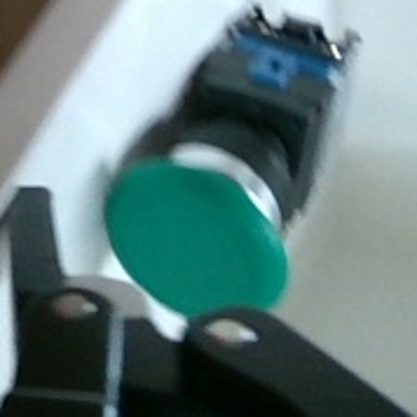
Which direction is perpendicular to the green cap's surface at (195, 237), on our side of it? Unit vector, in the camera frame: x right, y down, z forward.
(-0.14, 0.53, -0.83)
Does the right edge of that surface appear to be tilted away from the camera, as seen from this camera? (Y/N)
N
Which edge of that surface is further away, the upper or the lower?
the lower edge
